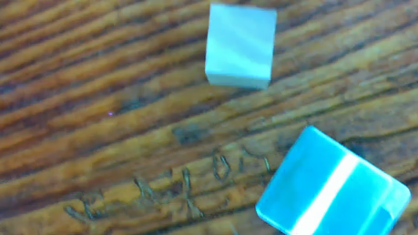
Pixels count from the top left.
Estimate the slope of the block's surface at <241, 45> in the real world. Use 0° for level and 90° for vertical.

0°

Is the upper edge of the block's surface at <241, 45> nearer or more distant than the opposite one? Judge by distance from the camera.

More distant

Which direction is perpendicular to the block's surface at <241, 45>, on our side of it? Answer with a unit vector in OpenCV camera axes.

(-0.07, -0.08, -0.99)

